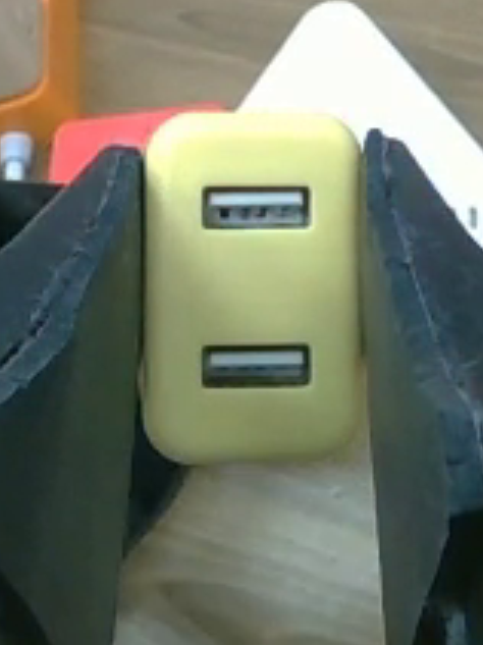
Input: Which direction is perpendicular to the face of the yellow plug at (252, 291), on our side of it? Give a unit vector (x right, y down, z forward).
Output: (0.03, 0.09, -1.00)
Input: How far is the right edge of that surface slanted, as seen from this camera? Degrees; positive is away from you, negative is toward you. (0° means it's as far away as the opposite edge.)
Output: 2
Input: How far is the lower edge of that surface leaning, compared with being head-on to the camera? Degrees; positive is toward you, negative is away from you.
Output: -4
